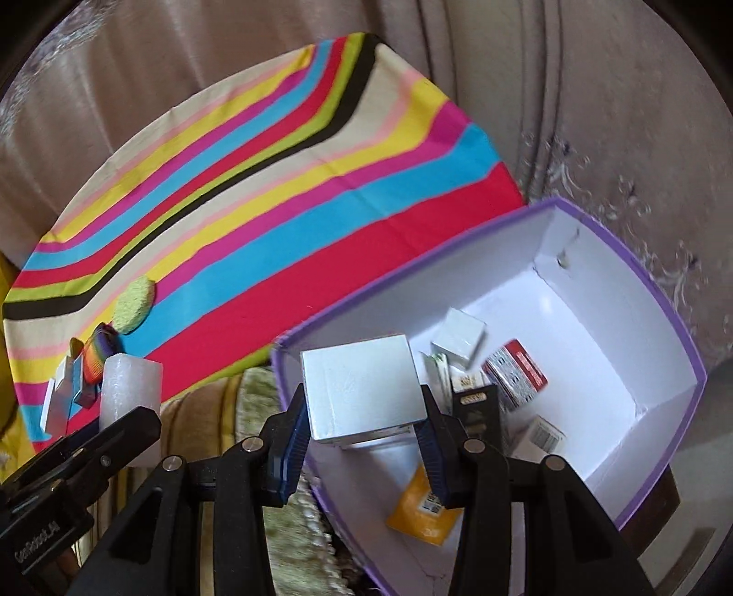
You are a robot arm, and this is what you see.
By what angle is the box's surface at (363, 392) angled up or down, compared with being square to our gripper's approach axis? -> Up by 43 degrees.
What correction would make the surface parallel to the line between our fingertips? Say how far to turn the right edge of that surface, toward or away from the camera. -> Turn it toward the camera by 1 degree.
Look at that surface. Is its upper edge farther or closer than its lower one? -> Farther.
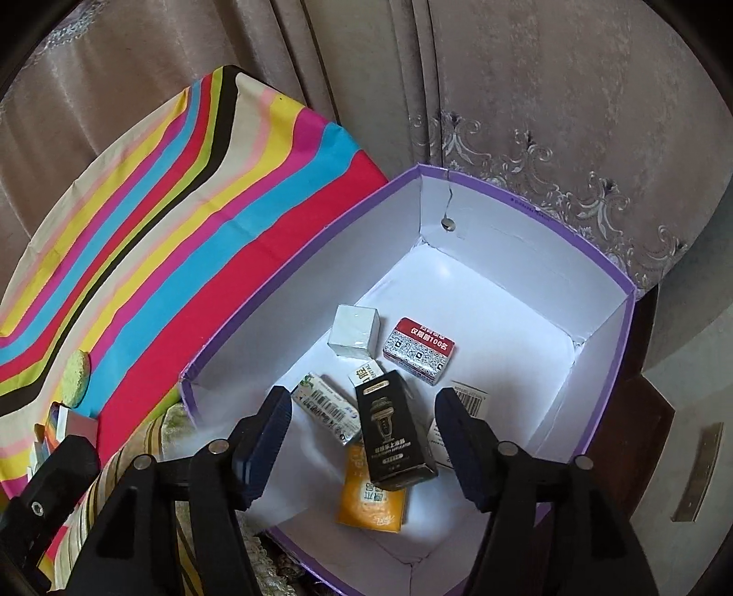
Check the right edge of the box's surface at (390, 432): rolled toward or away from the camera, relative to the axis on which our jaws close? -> Toward.
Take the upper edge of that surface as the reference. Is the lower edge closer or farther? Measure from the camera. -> Closer.
